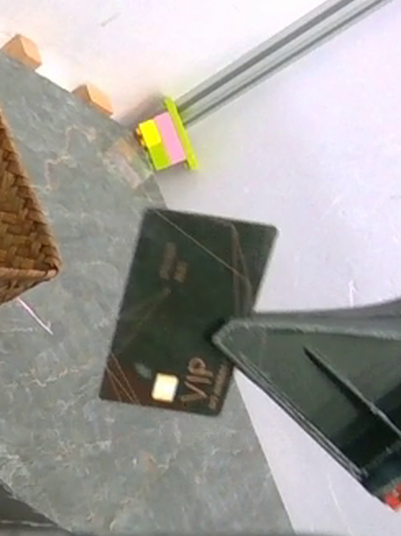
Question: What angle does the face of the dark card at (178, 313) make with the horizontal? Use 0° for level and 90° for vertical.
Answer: 66°.

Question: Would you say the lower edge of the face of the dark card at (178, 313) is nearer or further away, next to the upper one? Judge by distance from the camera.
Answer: Further away.

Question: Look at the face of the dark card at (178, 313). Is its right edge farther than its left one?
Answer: Yes.

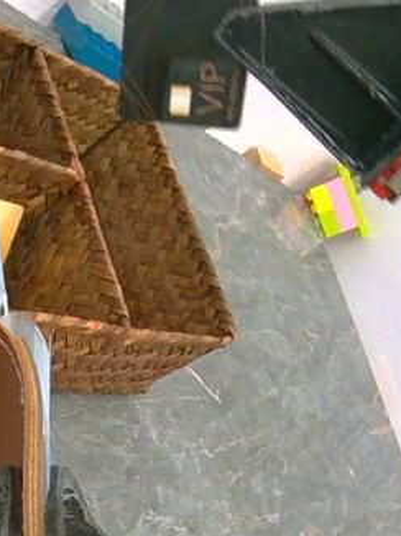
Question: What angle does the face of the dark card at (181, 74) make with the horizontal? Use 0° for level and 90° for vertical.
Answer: 86°.

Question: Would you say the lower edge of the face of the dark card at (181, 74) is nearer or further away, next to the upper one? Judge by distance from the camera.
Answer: Further away.

